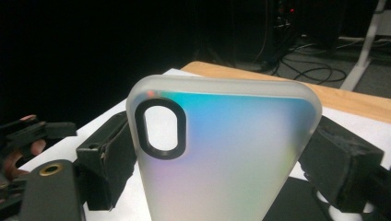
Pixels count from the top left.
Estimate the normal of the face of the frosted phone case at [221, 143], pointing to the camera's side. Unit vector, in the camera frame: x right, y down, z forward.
[-0.02, 0.54, -0.84]

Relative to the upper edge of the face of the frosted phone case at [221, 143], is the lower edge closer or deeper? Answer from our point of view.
deeper

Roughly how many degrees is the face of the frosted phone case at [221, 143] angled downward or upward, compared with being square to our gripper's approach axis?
downward by 15 deg

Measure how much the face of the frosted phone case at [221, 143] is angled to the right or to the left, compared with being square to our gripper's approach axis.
to the left by 1 deg

